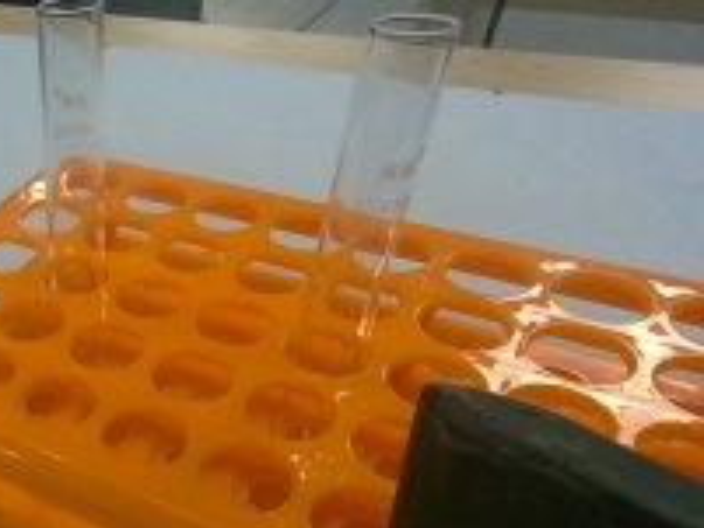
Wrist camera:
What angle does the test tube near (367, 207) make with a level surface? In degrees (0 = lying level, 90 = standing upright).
86 degrees
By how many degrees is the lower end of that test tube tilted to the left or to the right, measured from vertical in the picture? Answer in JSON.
{"direction": "left", "degrees": 13}
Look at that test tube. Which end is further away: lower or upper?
lower
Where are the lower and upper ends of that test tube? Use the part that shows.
(327, 374) and (412, 15)
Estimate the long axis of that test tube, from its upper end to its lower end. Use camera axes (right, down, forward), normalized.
[-0.14, 0.78, 0.61]
